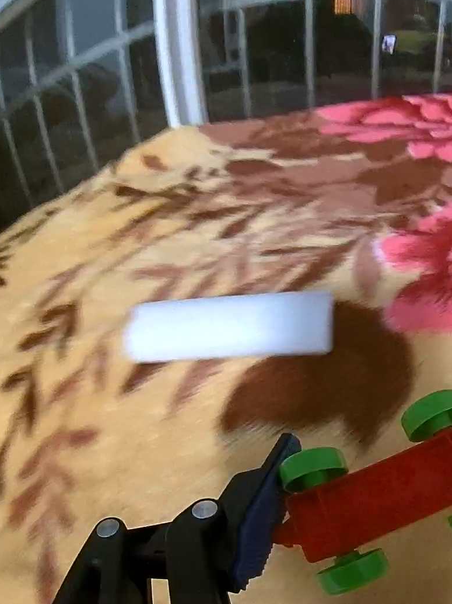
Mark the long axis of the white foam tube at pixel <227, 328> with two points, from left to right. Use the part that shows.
<123, 335> and <333, 323>

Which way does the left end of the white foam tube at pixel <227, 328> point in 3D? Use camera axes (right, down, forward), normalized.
[-0.95, 0.05, 0.30]

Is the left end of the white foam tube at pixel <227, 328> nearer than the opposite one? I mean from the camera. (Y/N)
N

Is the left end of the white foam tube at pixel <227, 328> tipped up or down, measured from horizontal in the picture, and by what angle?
3 degrees down

